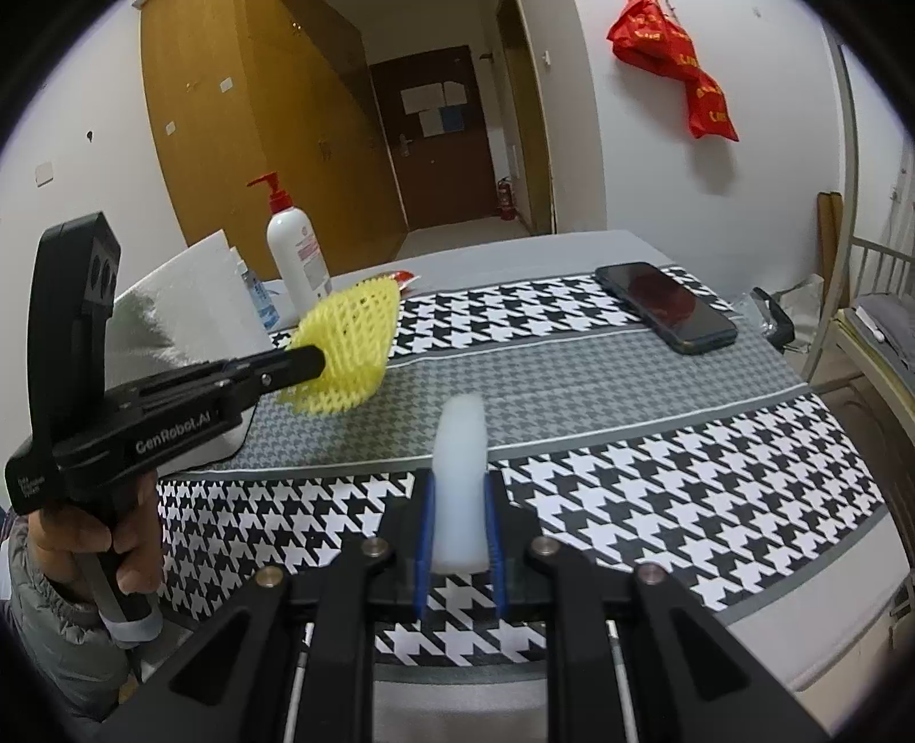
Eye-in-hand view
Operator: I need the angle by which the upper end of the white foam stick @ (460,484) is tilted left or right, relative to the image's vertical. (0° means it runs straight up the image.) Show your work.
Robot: Ends: upper (464,394); lower (456,574)
Result: right by 2°
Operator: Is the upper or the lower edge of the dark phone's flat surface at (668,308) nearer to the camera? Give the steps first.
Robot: Normal (right, down, forward): (-0.20, -0.77, -0.61)
Result: the lower edge
